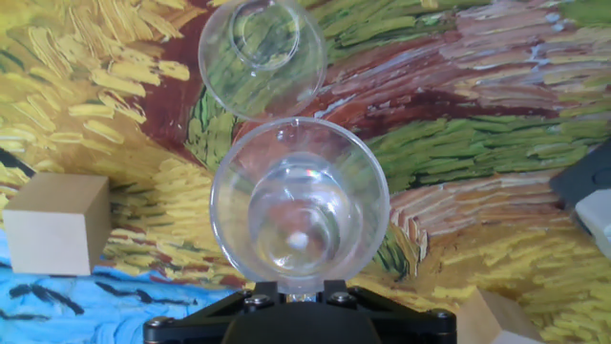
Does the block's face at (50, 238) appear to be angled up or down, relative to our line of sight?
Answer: down
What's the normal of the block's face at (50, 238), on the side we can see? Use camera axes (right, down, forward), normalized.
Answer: [0.09, 0.46, -0.88]
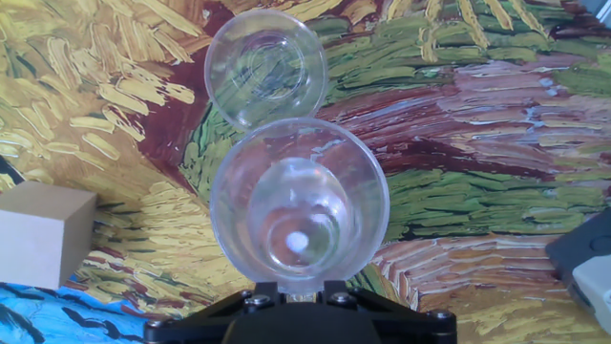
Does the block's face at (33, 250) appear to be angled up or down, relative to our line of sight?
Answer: down
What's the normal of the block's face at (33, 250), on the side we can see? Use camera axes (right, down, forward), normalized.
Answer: [0.07, 0.30, -0.95]
